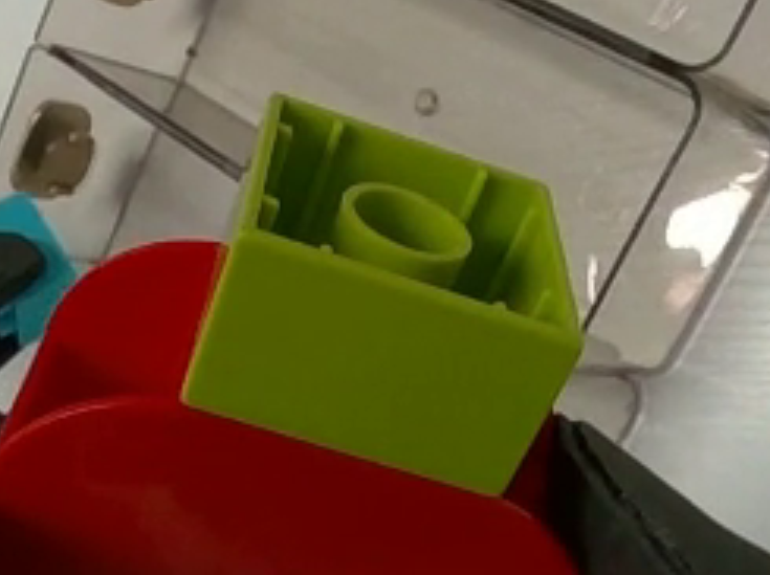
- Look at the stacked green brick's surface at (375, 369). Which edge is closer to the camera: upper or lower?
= Upper
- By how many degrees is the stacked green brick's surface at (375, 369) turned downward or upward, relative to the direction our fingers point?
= 19 deg up
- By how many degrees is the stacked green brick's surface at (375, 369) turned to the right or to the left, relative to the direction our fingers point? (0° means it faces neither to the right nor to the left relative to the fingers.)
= 2 deg left
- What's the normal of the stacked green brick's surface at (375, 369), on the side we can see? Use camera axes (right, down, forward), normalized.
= [-0.01, 0.51, -0.86]
